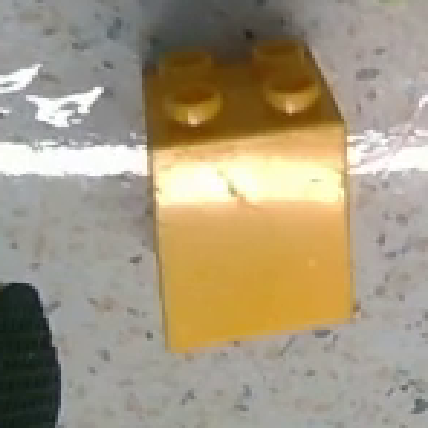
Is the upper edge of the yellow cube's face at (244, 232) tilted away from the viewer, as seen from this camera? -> nope
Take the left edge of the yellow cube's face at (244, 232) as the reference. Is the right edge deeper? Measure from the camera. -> yep
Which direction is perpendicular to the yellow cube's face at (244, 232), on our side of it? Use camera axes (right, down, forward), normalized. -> x=0.10, y=0.49, z=-0.87
